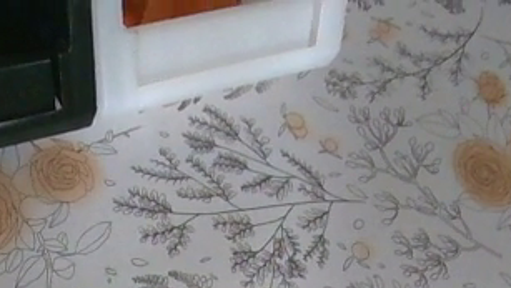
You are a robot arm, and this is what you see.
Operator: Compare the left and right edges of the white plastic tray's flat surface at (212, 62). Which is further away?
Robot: right
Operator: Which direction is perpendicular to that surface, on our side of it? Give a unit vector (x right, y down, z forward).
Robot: [0.68, 0.15, -0.72]
